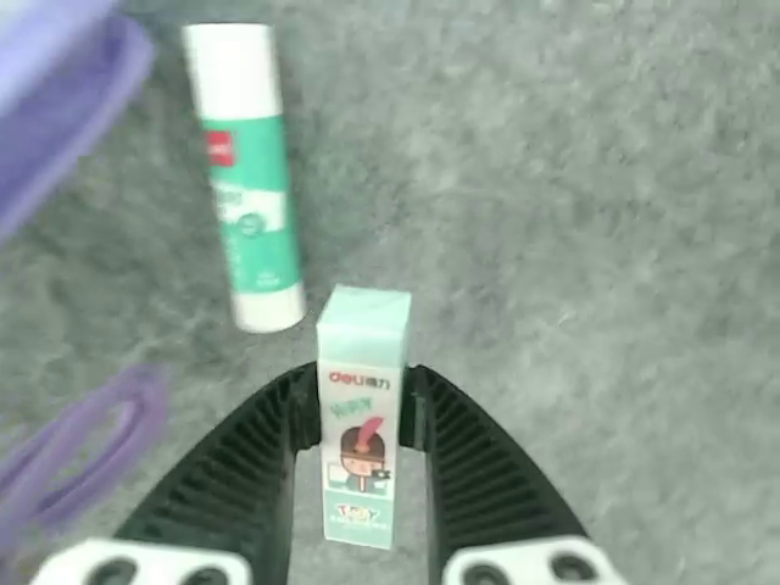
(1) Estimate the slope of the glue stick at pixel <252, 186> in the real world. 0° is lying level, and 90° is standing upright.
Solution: 2 deg
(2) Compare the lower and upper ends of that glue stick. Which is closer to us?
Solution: upper
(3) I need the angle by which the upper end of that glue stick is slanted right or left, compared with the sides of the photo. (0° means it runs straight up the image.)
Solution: left by 8 deg
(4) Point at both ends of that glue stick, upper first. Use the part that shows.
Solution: <228, 23> and <272, 331>
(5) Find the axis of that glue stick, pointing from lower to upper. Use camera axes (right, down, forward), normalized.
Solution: x=-0.04, y=-0.92, z=-0.38
